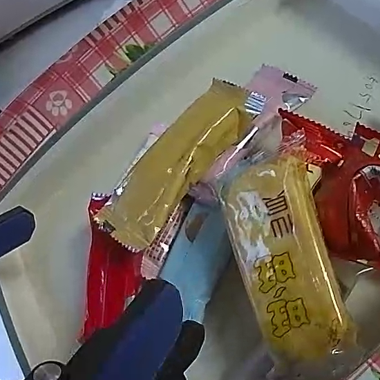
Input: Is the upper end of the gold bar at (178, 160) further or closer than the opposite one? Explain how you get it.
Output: Ends: upper (247, 85); lower (114, 239)
Axis, lower to upper (right, down, forward): x=0.63, y=-0.75, z=0.19
Result: Further
